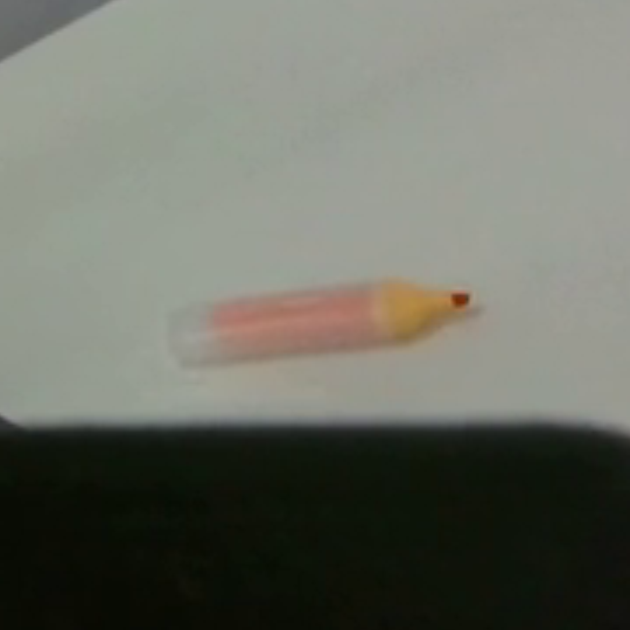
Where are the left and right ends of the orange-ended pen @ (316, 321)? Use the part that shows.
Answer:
(172, 338) and (472, 303)
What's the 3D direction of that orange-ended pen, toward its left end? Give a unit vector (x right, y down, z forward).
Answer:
[-0.98, 0.17, 0.13]
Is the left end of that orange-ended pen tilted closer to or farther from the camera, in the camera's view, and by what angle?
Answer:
farther from the camera by 8°
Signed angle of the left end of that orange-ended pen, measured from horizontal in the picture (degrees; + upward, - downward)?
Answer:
-7
